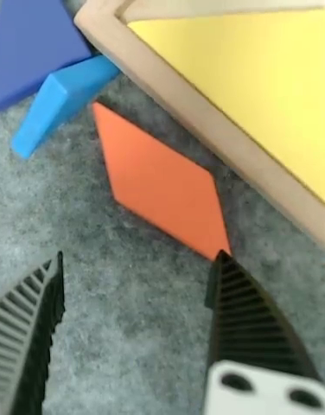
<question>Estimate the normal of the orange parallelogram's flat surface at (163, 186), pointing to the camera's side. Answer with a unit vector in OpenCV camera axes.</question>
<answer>x=0.10, y=0.03, z=-0.99</answer>
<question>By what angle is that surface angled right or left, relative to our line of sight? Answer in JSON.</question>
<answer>{"direction": "right", "degrees": 6}</answer>
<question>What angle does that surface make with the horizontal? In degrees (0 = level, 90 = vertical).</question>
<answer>1°</answer>
